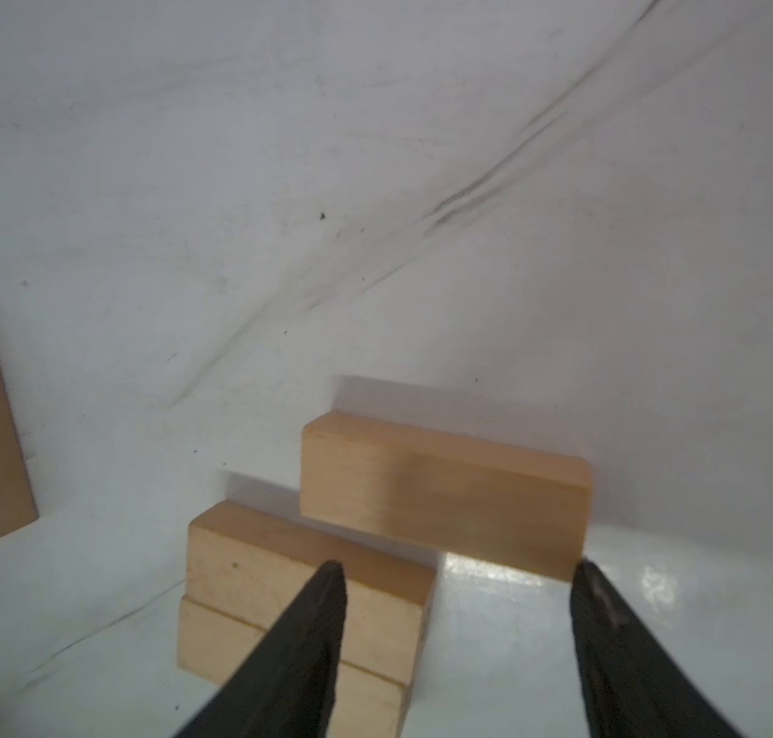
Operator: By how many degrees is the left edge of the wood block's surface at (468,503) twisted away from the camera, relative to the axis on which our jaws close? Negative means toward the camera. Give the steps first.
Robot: Normal (right, down, forward): x=-0.39, y=0.18, z=-0.90
Line between the fingertips: x=0.99, y=0.00, z=-0.16
Result: 14
